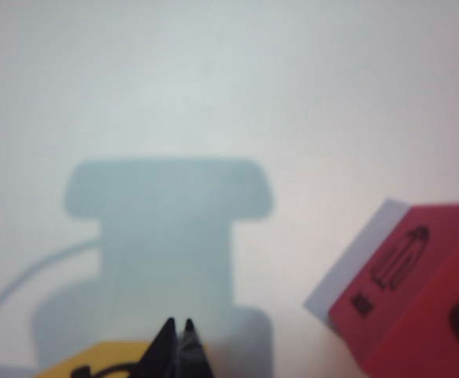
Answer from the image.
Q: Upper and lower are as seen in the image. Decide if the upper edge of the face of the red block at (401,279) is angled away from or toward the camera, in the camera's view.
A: Away.
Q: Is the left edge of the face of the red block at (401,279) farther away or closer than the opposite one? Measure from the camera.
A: Farther away.
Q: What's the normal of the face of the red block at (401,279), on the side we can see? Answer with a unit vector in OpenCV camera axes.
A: [-0.78, -0.61, 0.12]
